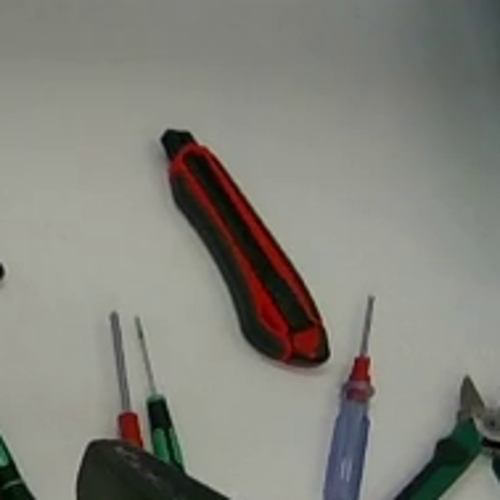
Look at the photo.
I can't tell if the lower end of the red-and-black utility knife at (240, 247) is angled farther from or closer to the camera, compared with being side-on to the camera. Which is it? Closer
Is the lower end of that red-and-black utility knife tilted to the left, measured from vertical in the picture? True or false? False
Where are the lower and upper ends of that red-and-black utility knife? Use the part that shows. (310, 369) and (171, 129)
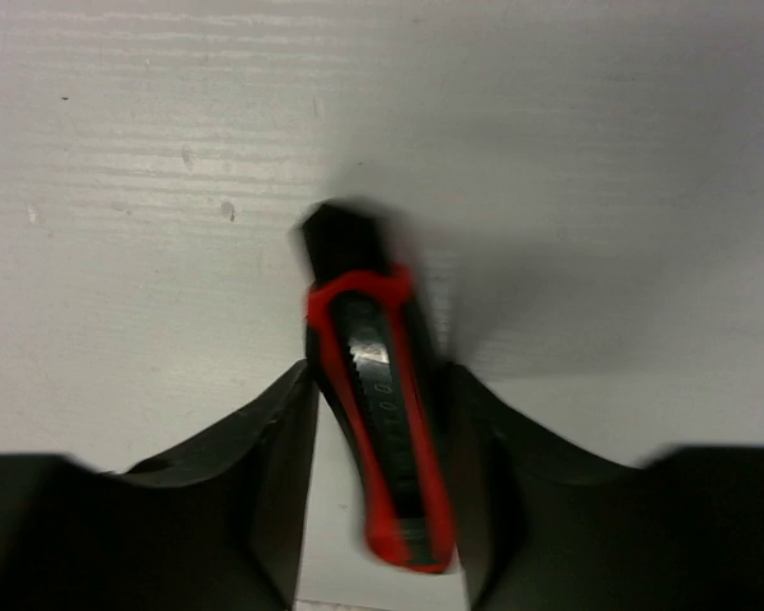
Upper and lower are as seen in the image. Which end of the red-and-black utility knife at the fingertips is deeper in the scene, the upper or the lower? The lower end
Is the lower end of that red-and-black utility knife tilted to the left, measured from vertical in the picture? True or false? False
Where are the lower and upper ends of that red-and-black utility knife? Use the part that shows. (422, 576) and (333, 199)
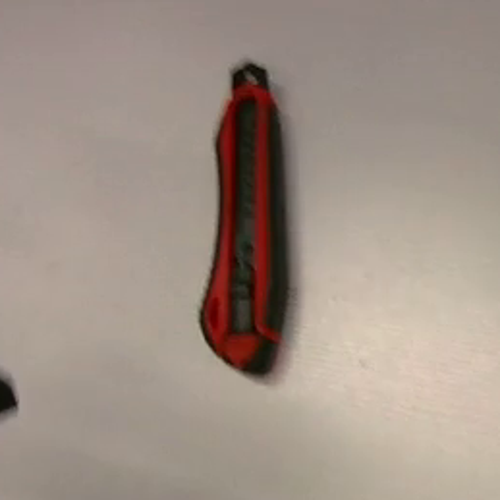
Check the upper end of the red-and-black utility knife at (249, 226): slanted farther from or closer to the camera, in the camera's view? Farther
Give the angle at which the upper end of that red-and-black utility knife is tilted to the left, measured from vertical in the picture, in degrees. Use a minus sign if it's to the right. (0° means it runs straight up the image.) -2
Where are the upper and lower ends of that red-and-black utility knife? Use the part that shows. (254, 64) and (246, 373)
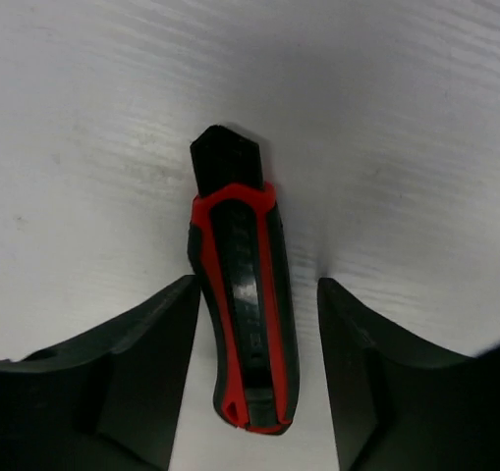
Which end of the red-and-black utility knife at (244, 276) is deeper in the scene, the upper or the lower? The lower end
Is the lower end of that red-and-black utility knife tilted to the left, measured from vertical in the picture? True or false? False
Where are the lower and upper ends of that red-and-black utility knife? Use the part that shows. (267, 436) and (222, 124)
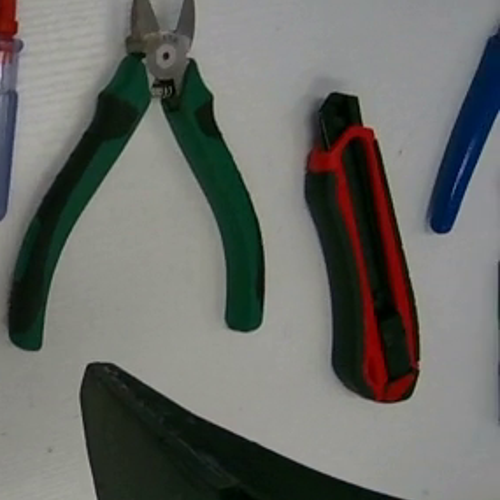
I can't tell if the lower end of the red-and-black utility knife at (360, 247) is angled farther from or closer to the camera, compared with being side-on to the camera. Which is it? Farther
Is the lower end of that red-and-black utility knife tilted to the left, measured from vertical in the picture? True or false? False
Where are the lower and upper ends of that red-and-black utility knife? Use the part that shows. (384, 402) and (335, 93)
